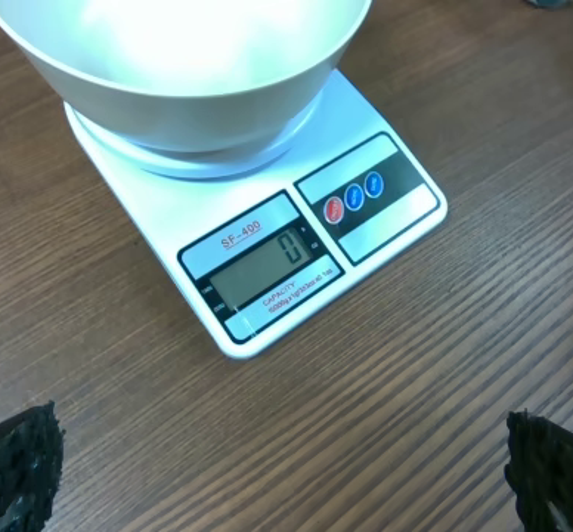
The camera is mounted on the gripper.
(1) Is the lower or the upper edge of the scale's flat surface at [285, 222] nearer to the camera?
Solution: lower
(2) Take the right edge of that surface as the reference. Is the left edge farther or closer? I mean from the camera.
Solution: closer
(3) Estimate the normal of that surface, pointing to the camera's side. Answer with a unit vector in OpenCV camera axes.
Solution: [0.16, -0.29, -0.94]
